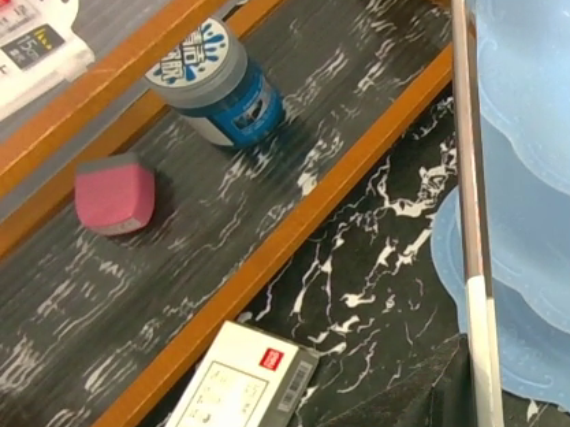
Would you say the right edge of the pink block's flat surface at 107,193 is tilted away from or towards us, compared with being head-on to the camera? Towards
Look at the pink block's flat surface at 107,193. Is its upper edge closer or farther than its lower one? Farther
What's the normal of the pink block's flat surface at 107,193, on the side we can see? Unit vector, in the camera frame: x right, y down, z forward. x=-0.40, y=-0.34, z=-0.85
